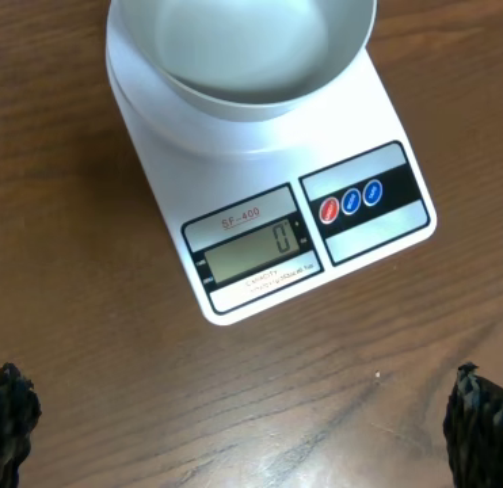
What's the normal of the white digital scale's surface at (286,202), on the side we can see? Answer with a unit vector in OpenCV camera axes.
(0.15, -0.05, -0.99)
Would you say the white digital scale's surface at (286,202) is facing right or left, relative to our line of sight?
right
